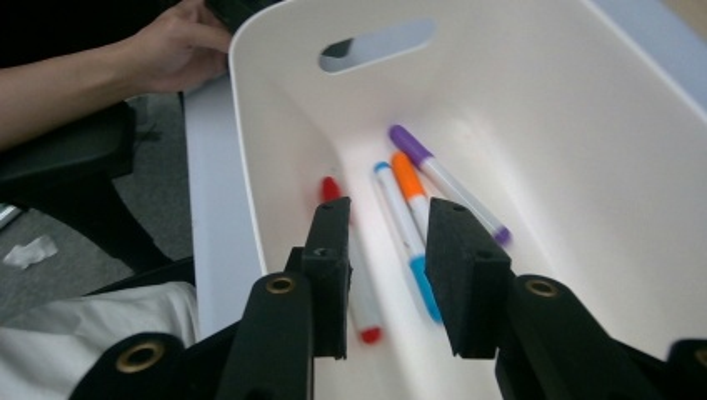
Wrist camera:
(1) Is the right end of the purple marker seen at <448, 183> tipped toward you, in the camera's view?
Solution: yes
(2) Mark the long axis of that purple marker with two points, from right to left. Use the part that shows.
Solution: <509, 241> and <391, 129>
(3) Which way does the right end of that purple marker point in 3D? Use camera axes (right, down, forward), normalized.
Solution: x=0.62, y=0.70, z=-0.36
